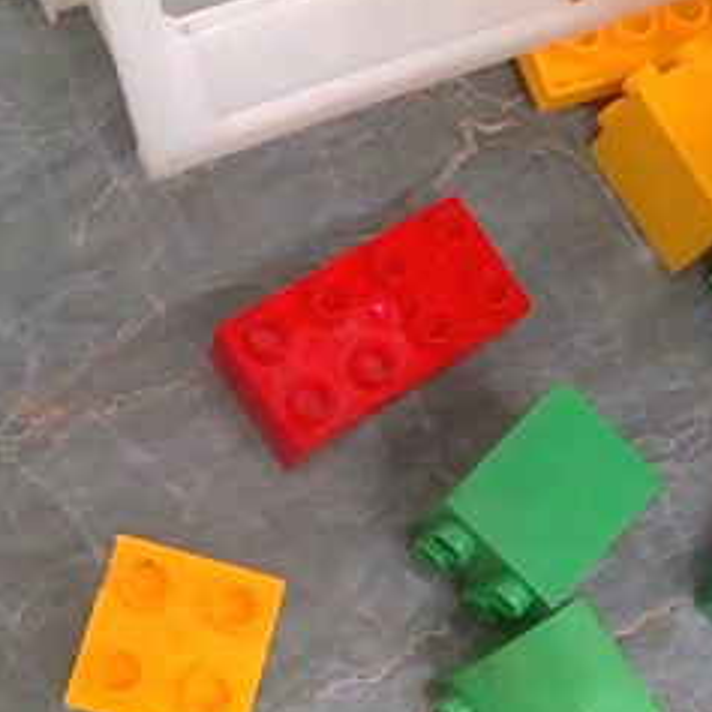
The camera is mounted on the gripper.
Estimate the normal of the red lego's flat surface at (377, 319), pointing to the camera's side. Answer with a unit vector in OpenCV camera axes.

(0.23, -0.21, -0.95)

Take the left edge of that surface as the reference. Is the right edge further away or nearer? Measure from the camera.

further away

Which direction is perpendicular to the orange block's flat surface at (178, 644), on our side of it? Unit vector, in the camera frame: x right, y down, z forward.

(0.20, -0.26, -0.94)

